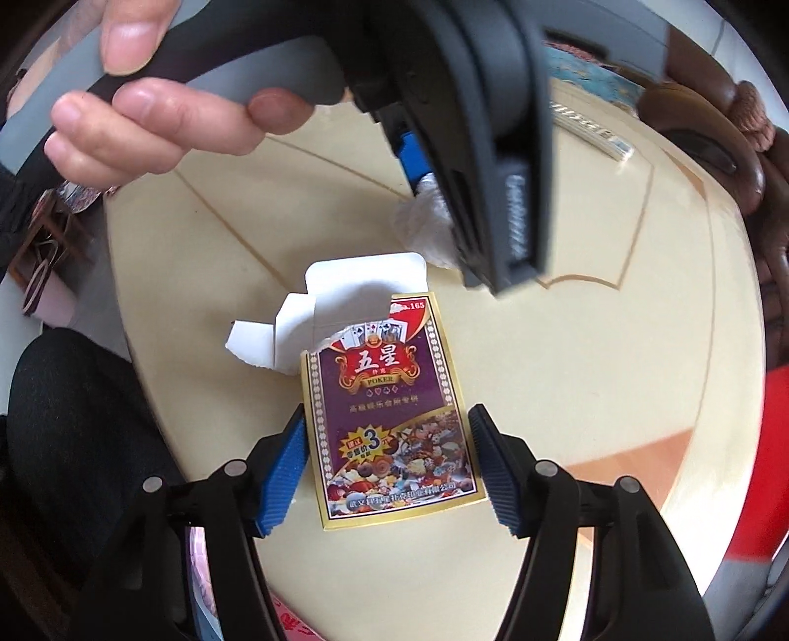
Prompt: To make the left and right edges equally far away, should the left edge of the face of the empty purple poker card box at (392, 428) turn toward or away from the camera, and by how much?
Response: Turn it 1° away from the camera.

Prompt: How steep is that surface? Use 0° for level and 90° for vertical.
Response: 4°.

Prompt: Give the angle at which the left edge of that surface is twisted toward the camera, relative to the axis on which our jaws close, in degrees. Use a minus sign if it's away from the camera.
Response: 0

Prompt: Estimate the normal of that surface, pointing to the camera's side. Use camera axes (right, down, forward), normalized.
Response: (0.02, -0.45, -0.89)

